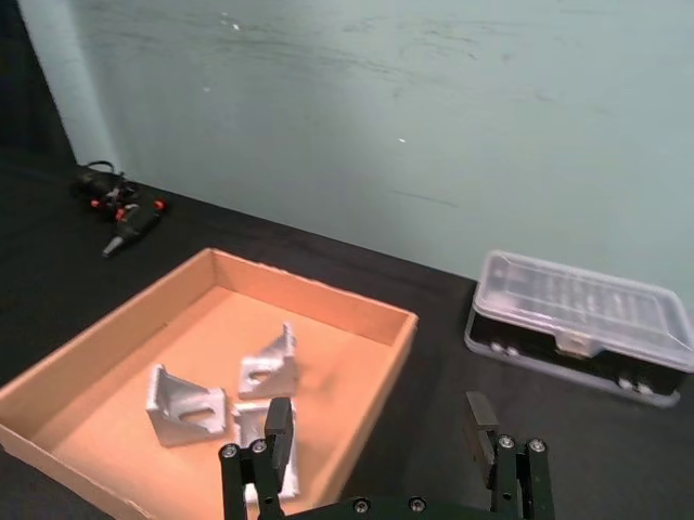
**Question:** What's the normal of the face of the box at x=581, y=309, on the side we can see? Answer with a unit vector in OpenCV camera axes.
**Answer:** x=0.04, y=-0.81, z=-0.59

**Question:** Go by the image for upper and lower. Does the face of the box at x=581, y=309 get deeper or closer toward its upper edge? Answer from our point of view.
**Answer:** deeper

